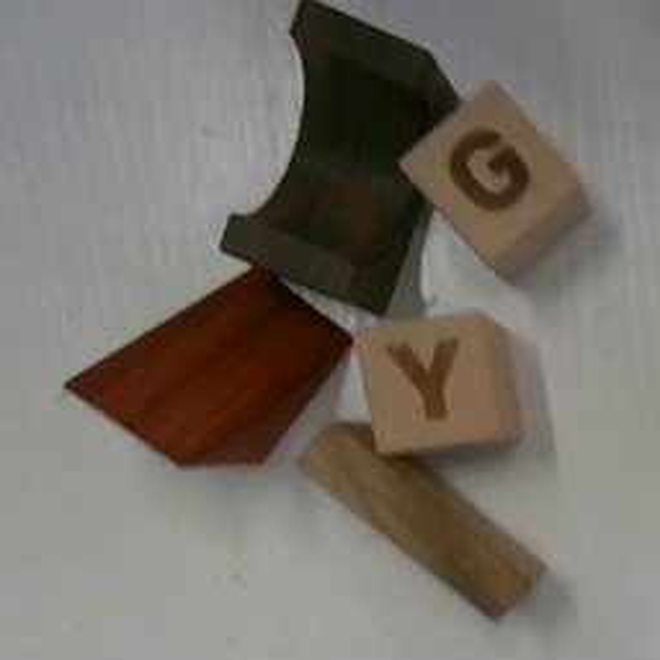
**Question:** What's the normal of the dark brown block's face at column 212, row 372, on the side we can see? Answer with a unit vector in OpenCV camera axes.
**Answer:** (0.18, -0.63, -0.76)

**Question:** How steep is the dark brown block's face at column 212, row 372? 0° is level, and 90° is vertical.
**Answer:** 44 deg

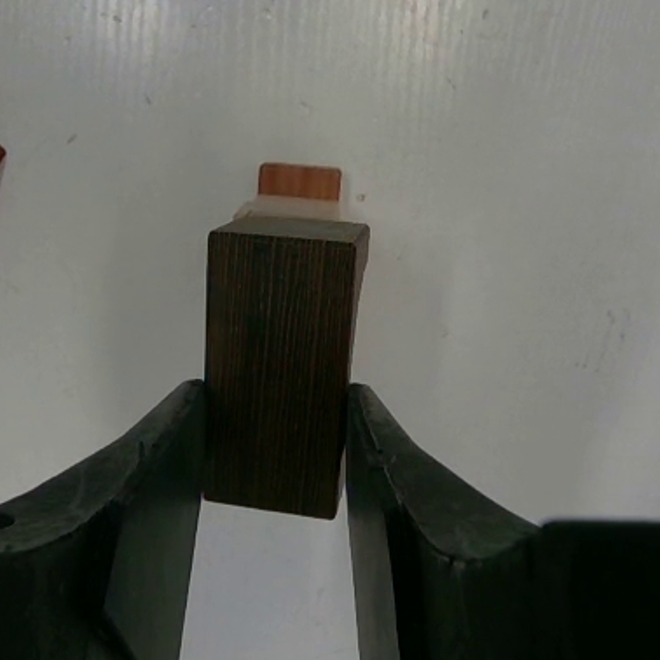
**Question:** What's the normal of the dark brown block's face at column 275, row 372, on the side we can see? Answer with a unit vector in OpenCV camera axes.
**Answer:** (-0.06, 0.27, -0.96)

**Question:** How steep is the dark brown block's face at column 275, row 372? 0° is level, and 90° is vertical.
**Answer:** 4 deg

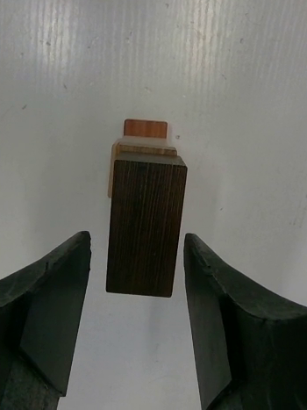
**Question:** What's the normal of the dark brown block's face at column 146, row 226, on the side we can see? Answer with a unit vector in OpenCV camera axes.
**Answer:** (0.02, 0.28, -0.96)

